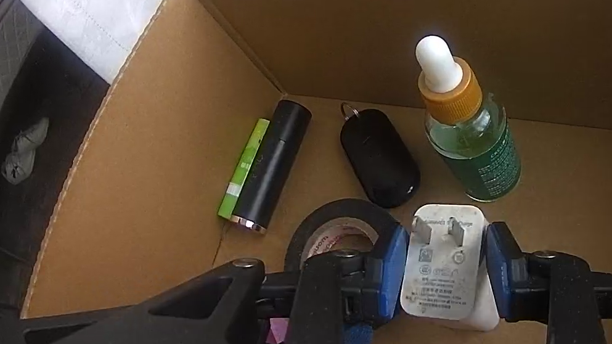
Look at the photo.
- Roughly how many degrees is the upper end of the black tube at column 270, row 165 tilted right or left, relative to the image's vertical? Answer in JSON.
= {"direction": "right", "degrees": 22}
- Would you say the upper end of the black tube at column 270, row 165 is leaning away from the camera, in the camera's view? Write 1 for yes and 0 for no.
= 1
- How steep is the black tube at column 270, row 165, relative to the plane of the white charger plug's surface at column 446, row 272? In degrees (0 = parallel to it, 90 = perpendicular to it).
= 4 deg
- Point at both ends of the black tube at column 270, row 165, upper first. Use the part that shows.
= column 297, row 102 and column 246, row 227
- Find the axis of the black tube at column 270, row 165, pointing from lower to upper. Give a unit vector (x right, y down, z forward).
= (0.36, -0.91, 0.20)
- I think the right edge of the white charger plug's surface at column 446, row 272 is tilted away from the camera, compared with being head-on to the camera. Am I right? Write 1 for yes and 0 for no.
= 0
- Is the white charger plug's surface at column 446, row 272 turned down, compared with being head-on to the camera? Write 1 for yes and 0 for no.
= 0
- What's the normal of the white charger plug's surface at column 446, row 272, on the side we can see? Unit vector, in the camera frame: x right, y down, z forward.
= (-0.48, -0.43, -0.76)
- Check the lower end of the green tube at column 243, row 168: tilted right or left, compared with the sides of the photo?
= left
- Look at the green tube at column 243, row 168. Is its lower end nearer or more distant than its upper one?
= nearer
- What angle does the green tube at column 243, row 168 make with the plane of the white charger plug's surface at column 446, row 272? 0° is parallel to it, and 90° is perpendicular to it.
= 4 deg
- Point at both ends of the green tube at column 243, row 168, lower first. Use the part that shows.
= column 222, row 219 and column 265, row 118
